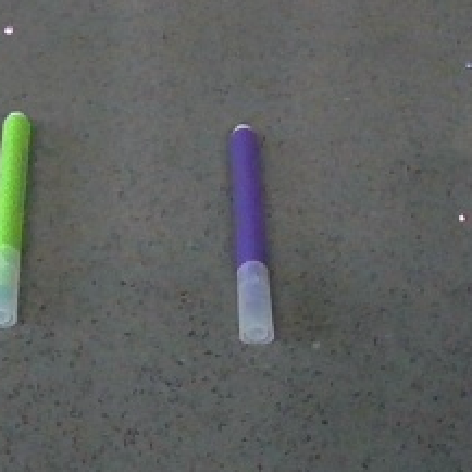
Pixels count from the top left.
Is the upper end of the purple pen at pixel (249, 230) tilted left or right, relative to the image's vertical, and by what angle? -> left by 5 degrees
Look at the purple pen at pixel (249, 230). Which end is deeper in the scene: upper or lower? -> upper
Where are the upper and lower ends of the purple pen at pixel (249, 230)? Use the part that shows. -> (241, 125) and (258, 343)
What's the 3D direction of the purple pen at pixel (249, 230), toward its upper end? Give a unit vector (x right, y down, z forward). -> [-0.04, -0.75, 0.66]
